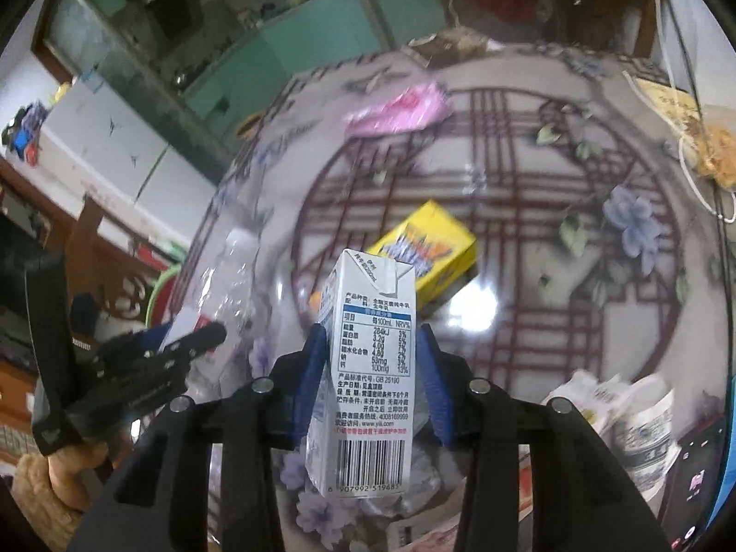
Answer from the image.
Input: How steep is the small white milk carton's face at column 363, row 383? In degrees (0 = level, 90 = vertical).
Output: 40 degrees
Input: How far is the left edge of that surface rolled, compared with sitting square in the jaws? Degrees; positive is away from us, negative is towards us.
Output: -19
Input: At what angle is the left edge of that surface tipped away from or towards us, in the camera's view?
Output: towards by 18 degrees
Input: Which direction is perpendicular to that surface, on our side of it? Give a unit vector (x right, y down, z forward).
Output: (0.33, -0.38, -0.87)
